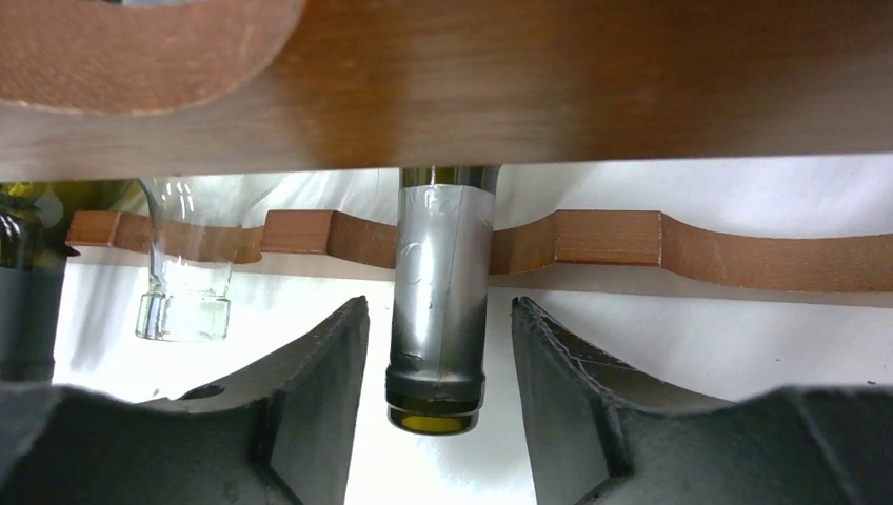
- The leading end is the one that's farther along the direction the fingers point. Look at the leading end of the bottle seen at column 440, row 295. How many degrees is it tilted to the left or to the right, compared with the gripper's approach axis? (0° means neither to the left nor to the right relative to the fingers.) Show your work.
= Ends: upper column 451, row 163; lower column 429, row 434
Axis, lower to upper (right, down, forward): (0.08, -0.99, 0.10)
Fingers: (0.00, -0.77, 0.63)
Result: To the right by 6 degrees
